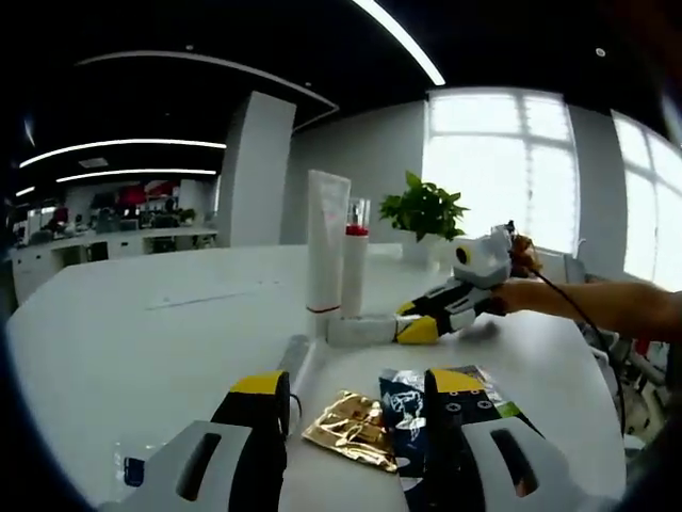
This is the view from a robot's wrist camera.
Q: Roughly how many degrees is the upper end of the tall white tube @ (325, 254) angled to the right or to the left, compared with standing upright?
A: Left by 2 deg.
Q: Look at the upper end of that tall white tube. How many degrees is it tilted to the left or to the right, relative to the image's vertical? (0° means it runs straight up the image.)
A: Right by 3 deg.
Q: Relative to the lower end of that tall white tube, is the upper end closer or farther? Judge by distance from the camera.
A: Closer.
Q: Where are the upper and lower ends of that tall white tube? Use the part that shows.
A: (330, 170) and (322, 337)
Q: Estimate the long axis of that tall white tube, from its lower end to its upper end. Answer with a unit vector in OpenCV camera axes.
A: [0.06, -0.99, -0.15]
